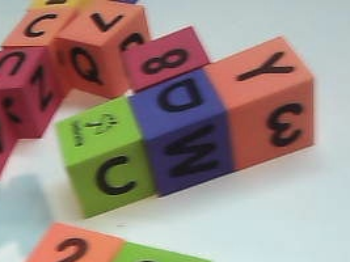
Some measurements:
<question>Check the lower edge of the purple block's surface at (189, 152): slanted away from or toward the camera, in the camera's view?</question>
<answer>Away</answer>
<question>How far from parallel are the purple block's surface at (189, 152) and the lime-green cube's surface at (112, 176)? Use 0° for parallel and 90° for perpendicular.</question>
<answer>1 degree</answer>
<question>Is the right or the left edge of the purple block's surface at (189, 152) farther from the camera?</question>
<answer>Right</answer>
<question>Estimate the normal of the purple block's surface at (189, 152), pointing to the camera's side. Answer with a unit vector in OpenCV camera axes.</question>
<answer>(0.27, 0.57, -0.78)</answer>
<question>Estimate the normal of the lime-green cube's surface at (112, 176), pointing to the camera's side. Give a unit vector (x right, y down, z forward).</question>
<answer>(0.26, 0.58, -0.77)</answer>
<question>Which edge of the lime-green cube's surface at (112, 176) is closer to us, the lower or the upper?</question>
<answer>Upper</answer>
